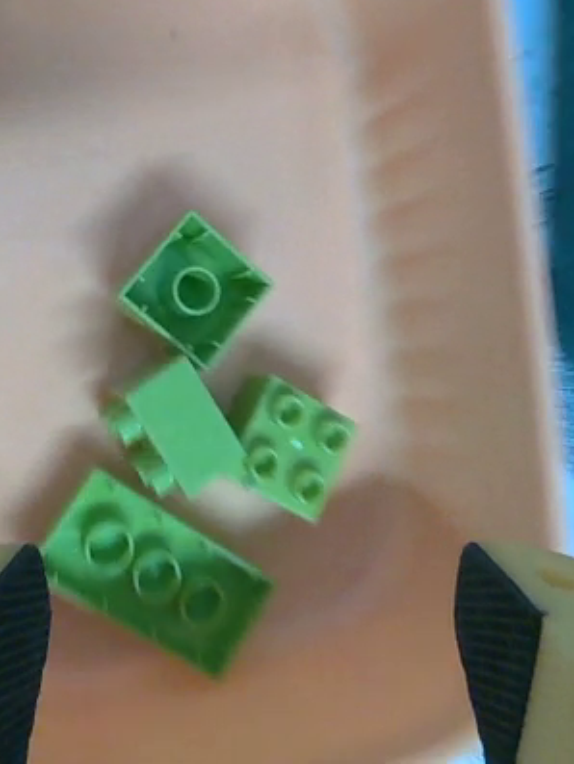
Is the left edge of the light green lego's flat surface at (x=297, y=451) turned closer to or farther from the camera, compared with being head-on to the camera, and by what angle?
24 deg closer

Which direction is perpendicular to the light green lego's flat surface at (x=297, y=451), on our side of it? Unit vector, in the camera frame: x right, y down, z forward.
(0.39, -0.01, -0.92)

